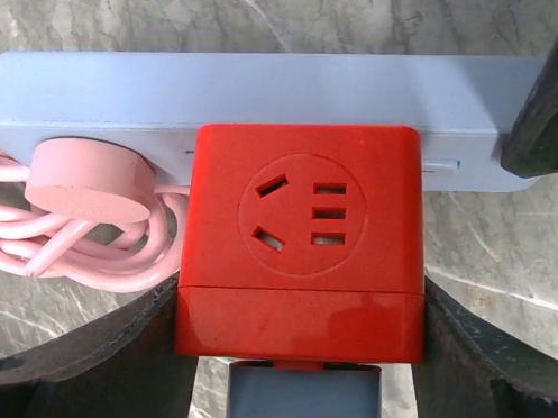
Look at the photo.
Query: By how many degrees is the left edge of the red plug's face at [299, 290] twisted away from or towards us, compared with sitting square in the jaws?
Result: away from us by 2°
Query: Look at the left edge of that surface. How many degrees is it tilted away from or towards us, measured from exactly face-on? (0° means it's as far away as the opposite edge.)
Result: away from us by 6°
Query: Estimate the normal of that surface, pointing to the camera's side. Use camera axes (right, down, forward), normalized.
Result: (-0.13, -0.30, -0.94)
